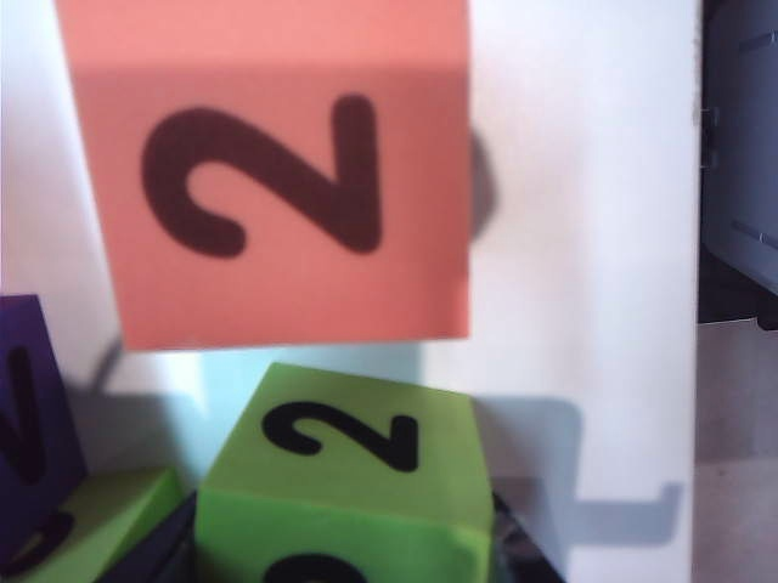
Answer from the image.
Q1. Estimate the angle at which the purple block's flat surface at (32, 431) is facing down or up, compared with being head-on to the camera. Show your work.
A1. Normal (right, down, forward): [0.99, -0.10, -0.05]
Result: up by 3°

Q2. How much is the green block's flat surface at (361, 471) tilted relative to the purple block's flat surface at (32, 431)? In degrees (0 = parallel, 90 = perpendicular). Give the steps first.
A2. Normal (right, down, forward): [0.15, -0.95, -0.26]
Other normal: [0.99, -0.10, -0.05]
Result: 75°

